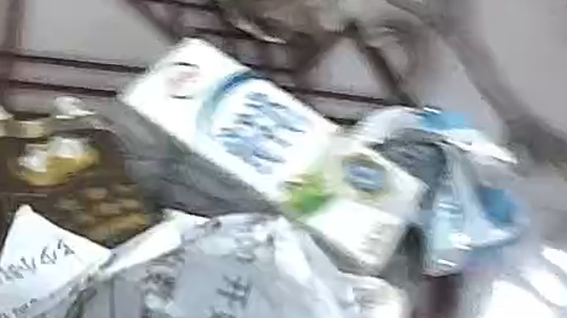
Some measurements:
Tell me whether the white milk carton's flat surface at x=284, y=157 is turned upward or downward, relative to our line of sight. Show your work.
Normal (right, down, forward): x=0.32, y=-0.63, z=-0.71
Result: up
